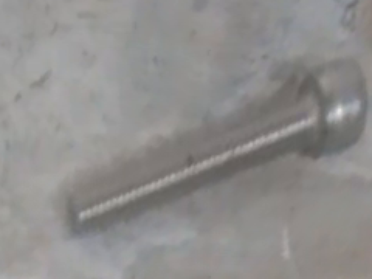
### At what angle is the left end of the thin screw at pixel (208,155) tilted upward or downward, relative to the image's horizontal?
down by 22 degrees

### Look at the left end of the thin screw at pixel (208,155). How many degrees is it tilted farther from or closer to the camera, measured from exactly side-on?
closer by 22 degrees

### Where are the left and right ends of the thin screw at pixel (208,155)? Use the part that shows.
(65,212) and (365,91)

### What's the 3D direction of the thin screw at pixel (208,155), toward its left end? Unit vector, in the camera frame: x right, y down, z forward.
[-0.90, 0.25, -0.35]

